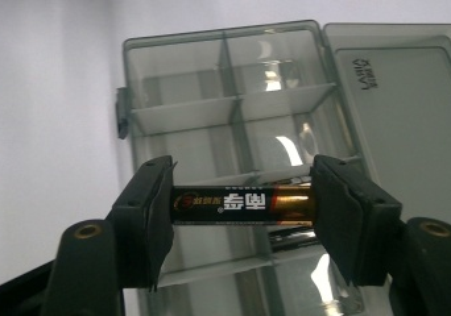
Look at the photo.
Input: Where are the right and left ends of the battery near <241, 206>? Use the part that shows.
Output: <314, 207> and <171, 206>
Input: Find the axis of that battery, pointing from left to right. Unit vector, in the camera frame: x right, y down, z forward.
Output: (1.00, 0.01, 0.03)
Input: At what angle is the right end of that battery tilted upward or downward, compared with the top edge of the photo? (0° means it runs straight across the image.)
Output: 0°
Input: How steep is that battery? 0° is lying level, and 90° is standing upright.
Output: 3°
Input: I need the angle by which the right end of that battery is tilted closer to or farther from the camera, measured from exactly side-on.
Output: farther from the camera by 5°
